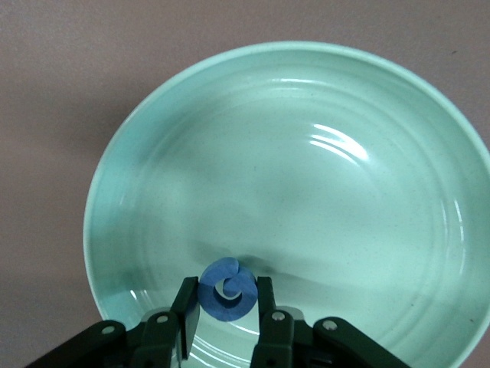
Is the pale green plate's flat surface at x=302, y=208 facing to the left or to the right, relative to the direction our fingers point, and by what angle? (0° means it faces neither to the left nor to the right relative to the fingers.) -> Left by 5 degrees
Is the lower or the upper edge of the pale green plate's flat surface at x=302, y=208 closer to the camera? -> Upper
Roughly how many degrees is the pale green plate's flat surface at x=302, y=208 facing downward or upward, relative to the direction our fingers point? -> Down by 6 degrees
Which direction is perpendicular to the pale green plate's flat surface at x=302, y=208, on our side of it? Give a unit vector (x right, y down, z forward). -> [-0.09, 0.21, -0.97]
